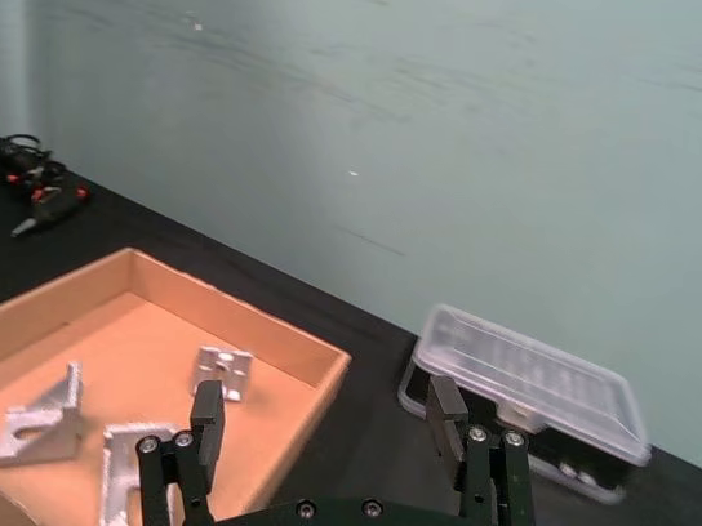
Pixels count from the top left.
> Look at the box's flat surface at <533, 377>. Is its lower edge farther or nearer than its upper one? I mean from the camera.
Nearer
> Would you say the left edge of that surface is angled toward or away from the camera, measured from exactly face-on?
Toward
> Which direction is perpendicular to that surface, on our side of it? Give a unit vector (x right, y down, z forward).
x=0.27, y=-0.83, z=-0.48
